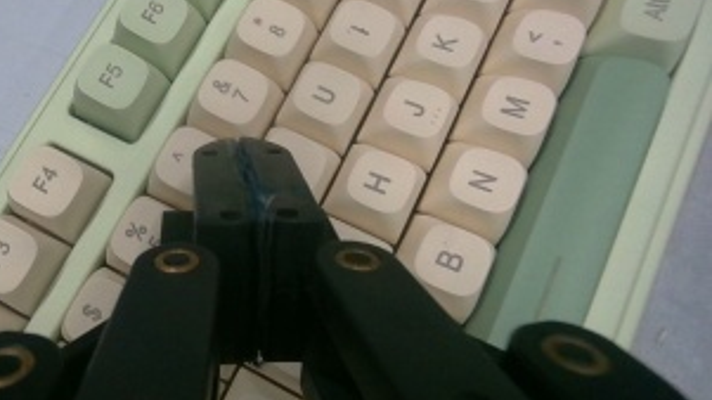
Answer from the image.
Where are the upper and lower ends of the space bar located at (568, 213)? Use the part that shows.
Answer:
(628, 58) and (515, 352)
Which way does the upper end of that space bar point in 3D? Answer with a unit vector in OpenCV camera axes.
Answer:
(0.40, -0.85, 0.35)
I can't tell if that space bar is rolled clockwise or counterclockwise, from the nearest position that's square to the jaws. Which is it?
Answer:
Clockwise.
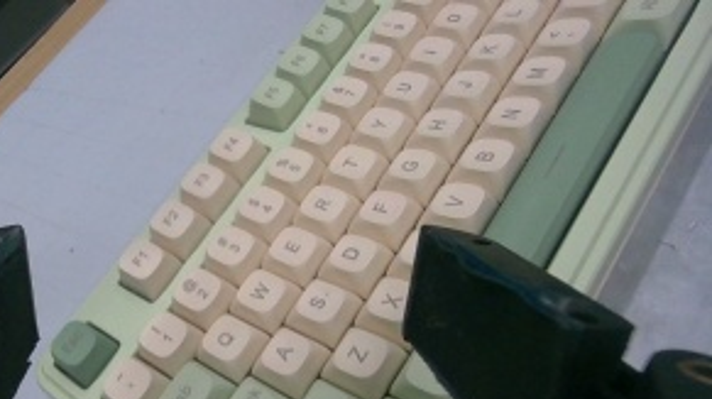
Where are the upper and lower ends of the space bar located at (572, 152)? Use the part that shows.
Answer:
(645, 28) and (513, 254)
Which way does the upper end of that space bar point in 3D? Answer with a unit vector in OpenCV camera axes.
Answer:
(0.47, -0.72, 0.51)
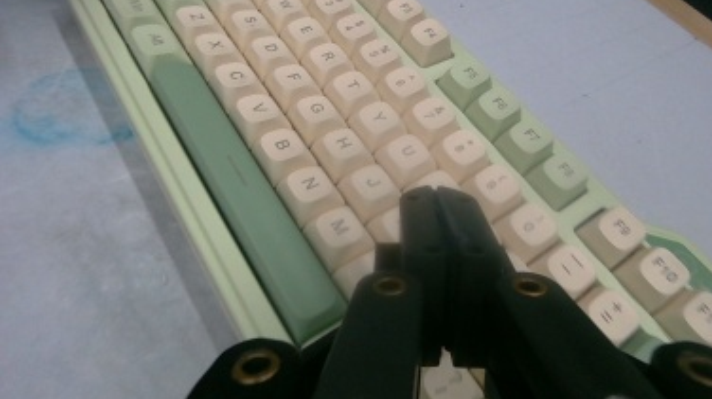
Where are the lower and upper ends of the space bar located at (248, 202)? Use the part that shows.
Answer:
(325, 328) and (160, 57)
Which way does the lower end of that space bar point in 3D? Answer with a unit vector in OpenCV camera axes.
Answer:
(0.54, 0.74, -0.41)
